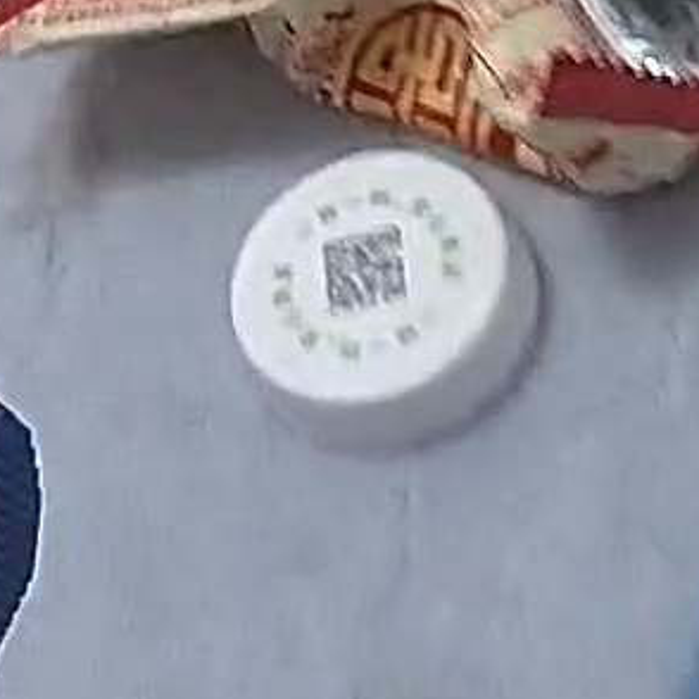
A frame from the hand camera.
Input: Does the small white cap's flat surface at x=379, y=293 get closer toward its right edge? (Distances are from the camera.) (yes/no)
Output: yes
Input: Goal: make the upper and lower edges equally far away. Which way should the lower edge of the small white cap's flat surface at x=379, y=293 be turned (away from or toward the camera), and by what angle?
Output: turn it away from the camera by 30°
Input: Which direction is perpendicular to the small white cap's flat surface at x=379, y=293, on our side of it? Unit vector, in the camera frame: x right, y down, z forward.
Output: (-0.31, -0.44, -0.84)
